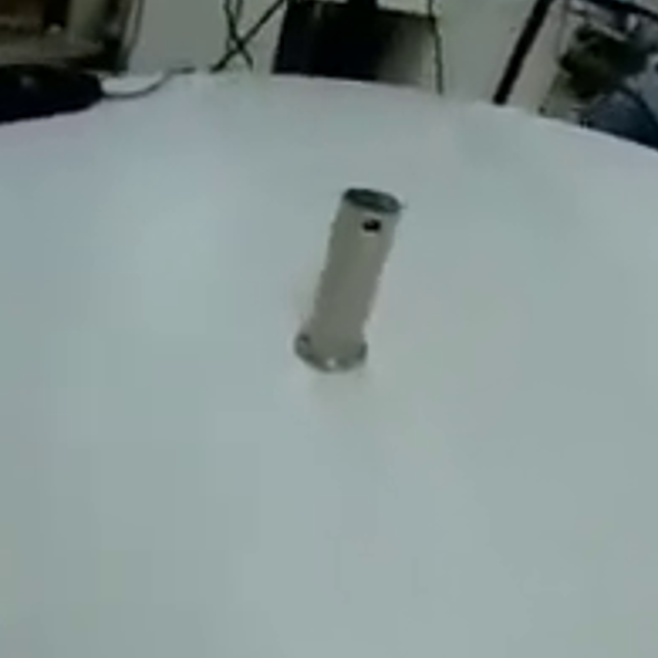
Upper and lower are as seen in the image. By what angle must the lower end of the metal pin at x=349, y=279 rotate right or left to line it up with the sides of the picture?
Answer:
turn it 16 degrees right
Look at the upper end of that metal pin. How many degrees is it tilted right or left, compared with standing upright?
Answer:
0 degrees
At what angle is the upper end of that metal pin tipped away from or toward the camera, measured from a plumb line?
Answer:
1 degree away
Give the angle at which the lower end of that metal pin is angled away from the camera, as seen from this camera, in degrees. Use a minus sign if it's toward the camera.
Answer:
30
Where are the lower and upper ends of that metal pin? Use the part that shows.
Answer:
x=324, y=370 and x=375, y=191
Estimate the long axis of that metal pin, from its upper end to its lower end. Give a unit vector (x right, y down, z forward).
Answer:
x=-0.19, y=0.81, z=0.55
